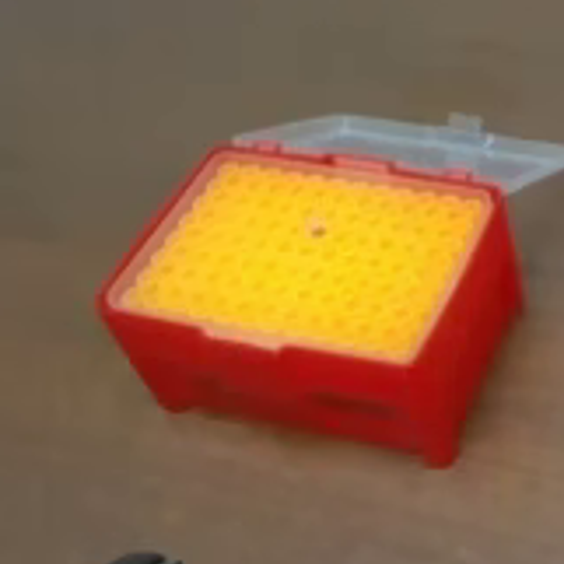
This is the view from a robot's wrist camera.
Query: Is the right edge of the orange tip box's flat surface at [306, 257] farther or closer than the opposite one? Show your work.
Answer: Normal (right, down, forward): (-0.27, -0.66, -0.70)
Result: Closer.
